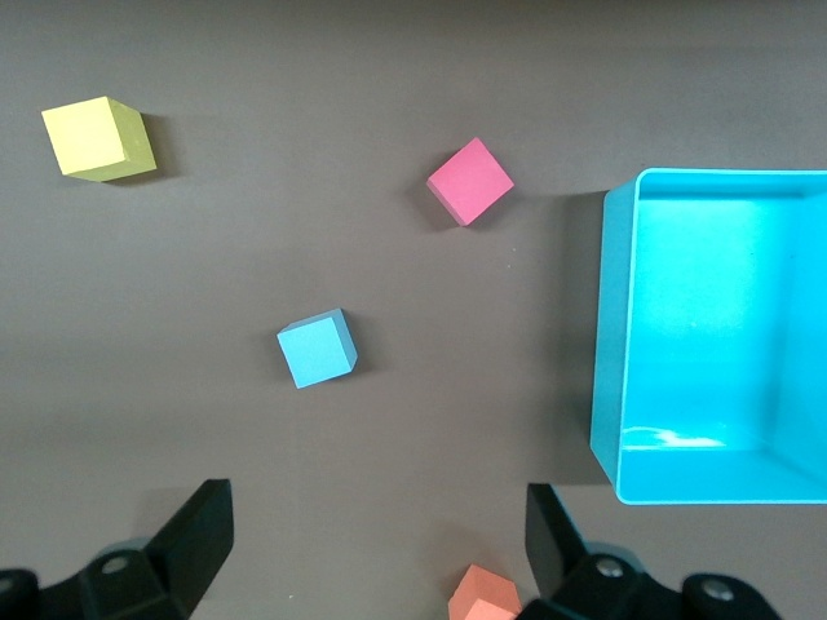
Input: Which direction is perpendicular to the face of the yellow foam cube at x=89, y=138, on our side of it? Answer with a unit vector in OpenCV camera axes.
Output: [0.00, 0.14, -0.99]
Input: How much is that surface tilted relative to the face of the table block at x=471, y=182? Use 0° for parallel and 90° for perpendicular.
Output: 0°
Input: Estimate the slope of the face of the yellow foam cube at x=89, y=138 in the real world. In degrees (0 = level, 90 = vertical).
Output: 0°
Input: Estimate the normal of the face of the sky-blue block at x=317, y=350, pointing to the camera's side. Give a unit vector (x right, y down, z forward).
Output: [0.00, 0.14, -0.99]
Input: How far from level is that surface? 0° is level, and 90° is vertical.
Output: 1°
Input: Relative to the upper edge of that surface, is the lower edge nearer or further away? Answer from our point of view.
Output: further away
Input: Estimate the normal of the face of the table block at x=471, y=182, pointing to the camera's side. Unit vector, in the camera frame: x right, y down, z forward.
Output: [0.00, 0.14, -0.99]
